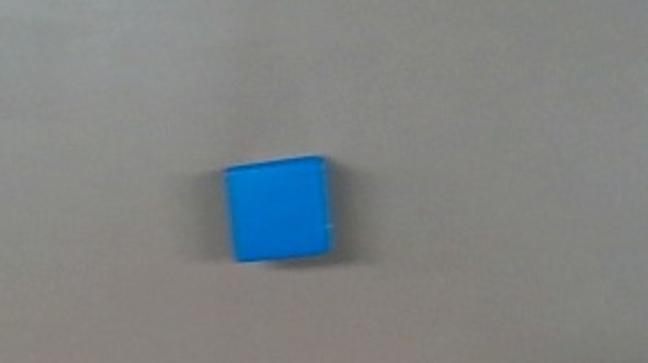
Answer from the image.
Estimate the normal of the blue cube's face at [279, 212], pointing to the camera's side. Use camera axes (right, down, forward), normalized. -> x=-0.08, y=0.09, z=-0.99
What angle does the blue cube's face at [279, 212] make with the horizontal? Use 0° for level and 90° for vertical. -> 4 deg
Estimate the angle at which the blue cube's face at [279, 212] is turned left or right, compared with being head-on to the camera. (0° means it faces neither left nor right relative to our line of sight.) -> left by 7 deg
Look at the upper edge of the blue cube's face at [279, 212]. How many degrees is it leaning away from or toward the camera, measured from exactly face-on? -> toward by 7 deg
